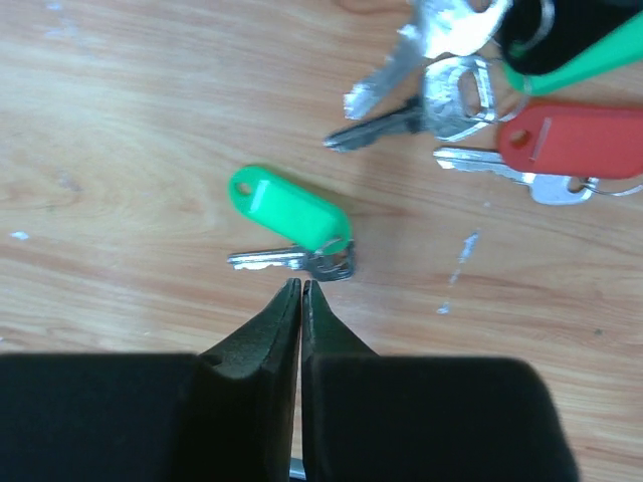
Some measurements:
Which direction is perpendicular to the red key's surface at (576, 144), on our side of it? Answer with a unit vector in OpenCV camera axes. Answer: [-0.15, 0.56, -0.81]
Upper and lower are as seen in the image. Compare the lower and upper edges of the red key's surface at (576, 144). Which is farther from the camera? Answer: Lower
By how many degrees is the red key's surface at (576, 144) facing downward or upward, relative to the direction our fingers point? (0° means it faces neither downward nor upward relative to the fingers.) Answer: 15° up
